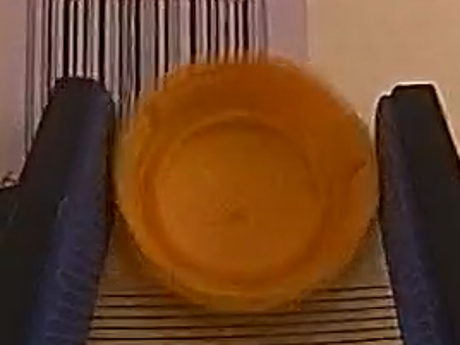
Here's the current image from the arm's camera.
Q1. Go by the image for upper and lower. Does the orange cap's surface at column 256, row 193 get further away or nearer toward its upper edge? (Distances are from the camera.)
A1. Nearer

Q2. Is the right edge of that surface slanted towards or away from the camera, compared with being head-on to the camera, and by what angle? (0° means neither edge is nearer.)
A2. 4° away

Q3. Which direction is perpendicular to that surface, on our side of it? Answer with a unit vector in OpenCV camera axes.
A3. (0.05, 0.14, -0.99)

